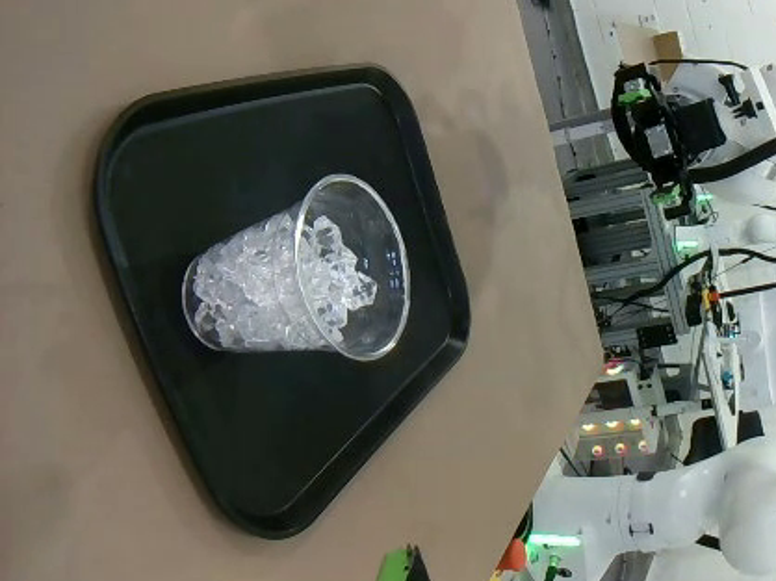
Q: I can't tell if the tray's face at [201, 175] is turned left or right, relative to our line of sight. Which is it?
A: right
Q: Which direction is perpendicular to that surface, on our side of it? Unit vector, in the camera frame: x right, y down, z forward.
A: (0.82, -0.14, -0.56)
